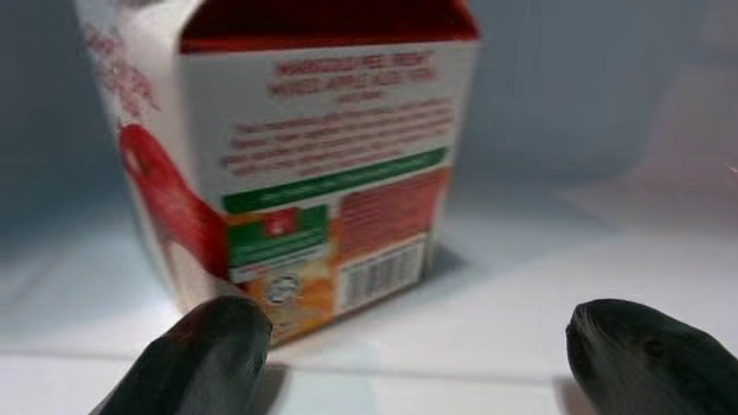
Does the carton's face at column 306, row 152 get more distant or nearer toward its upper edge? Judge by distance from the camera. nearer
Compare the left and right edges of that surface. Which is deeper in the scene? the right edge
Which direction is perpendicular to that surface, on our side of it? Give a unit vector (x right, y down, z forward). x=0.56, y=0.43, z=-0.71
